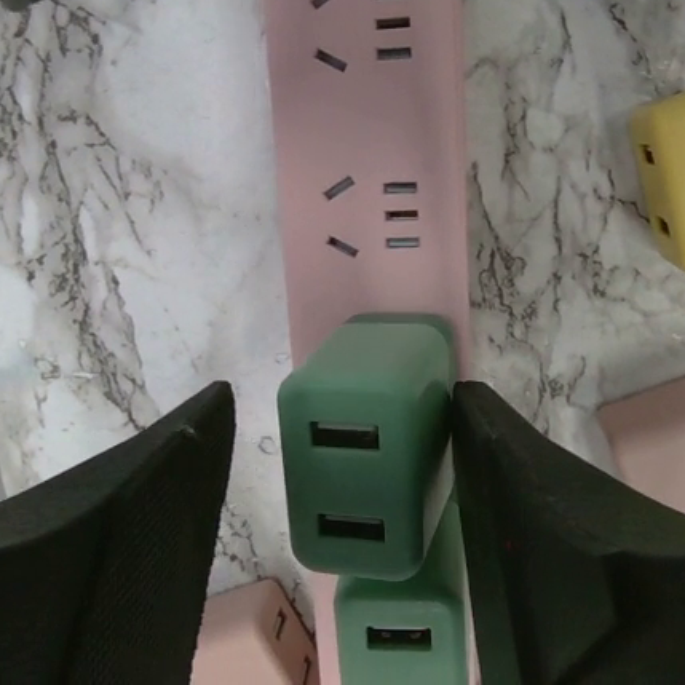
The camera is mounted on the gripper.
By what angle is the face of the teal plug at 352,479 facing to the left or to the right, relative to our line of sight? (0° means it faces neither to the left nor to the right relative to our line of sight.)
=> 14 degrees left.
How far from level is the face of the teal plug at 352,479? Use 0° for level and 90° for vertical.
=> 5 degrees.
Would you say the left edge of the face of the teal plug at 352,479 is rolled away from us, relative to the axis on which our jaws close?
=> Yes.
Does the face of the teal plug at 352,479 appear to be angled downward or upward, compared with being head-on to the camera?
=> Down.
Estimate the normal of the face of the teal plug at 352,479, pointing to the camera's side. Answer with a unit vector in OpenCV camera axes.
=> [-0.24, 0.28, -0.93]
